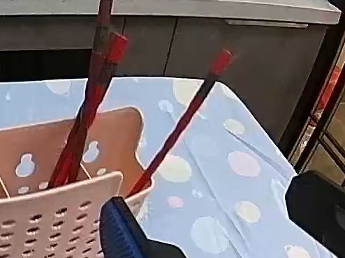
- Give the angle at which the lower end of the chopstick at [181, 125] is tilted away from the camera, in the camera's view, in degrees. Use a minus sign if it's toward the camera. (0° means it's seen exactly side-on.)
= 7
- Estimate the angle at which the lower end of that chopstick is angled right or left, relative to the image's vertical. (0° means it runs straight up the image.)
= 33° left
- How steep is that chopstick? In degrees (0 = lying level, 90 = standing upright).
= 60°
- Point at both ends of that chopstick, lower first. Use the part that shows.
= [130, 198] and [228, 50]
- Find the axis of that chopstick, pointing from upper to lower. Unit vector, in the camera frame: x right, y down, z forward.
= [-0.56, 0.82, 0.13]
